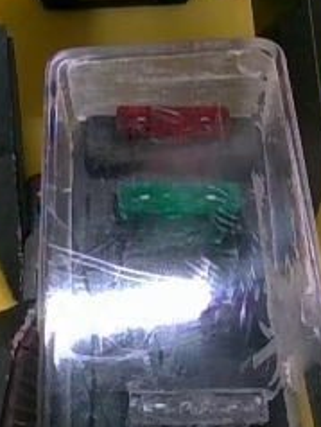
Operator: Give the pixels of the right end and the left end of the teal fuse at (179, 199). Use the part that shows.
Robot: (241, 200) and (117, 199)
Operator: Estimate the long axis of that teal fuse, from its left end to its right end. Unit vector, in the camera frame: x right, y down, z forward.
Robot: x=1.00, y=0.01, z=-0.04
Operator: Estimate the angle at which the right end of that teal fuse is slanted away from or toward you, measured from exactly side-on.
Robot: 1 deg toward.
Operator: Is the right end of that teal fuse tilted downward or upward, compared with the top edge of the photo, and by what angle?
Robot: 0 deg.
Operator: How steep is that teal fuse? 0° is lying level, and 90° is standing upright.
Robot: 6 deg.
